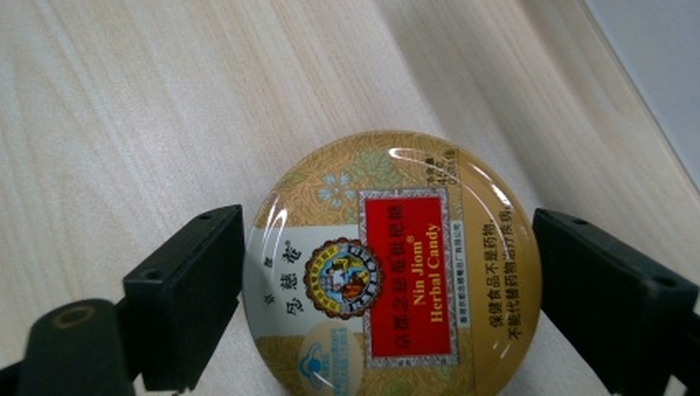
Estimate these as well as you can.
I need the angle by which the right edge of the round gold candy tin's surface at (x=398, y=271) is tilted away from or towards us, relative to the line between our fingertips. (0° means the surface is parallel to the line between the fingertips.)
1 deg away from us.
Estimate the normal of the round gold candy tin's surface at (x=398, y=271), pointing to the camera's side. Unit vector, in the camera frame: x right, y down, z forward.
[0.03, -0.12, -0.99]
